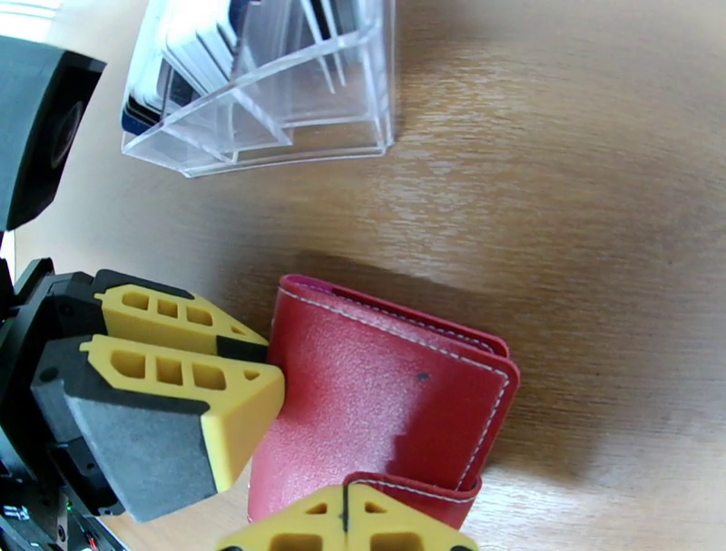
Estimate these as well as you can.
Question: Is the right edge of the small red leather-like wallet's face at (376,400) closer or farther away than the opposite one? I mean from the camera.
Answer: closer

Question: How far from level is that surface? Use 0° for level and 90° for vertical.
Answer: 2°

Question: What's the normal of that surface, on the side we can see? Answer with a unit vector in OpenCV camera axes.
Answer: (-0.42, 0.04, -0.91)

